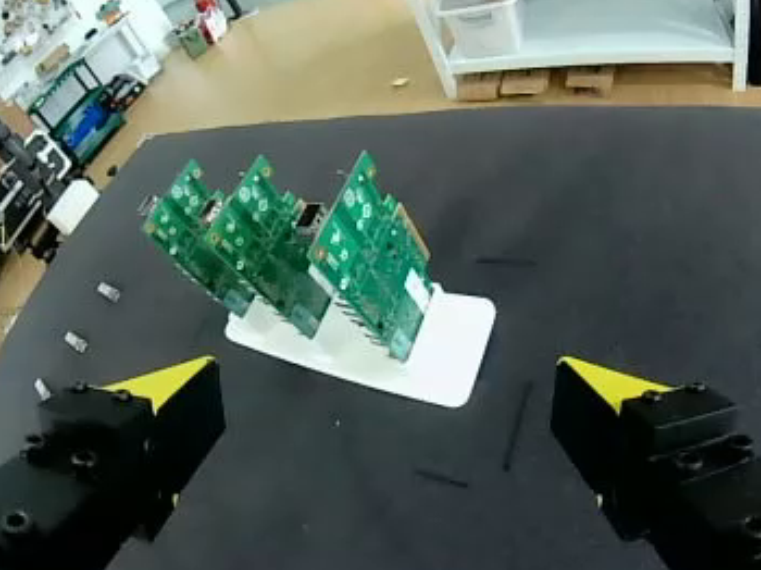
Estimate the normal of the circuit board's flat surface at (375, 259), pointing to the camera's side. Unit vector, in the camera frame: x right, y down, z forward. x=0.84, y=0.14, z=-0.52
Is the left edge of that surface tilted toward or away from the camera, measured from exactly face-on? Toward the camera.
